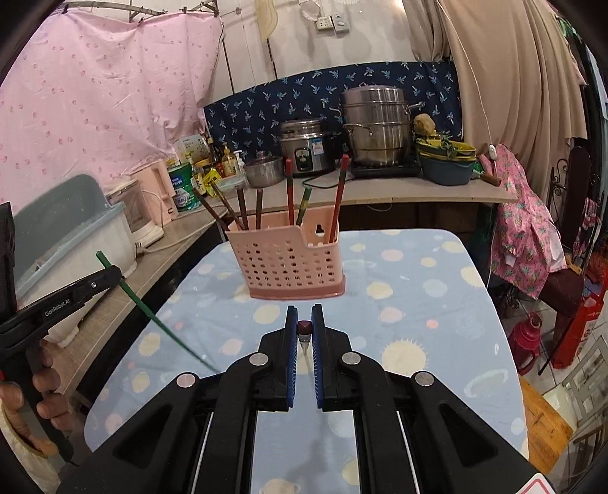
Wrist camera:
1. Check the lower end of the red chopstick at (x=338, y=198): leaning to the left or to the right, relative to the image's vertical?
Left
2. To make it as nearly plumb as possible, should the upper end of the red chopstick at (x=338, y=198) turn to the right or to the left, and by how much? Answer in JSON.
{"turn": "left", "degrees": 15}
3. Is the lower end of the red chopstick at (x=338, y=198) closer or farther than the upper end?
Farther
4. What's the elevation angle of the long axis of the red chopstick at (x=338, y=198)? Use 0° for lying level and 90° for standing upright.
70 deg
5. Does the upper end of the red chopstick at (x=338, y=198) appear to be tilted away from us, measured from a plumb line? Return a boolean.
False
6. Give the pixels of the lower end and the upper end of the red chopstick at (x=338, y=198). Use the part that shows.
(x=330, y=243) and (x=346, y=154)
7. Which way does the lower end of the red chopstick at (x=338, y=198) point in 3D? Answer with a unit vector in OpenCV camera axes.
(-0.05, 0.71, 0.70)
